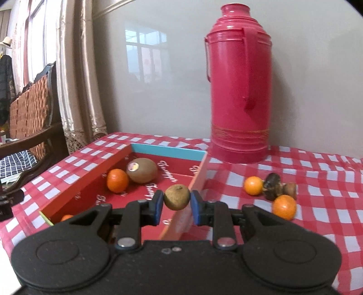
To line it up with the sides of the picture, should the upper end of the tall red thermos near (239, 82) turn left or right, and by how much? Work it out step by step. Ends: upper (231, 3); lower (237, 163)
Result: turn it 2 deg right
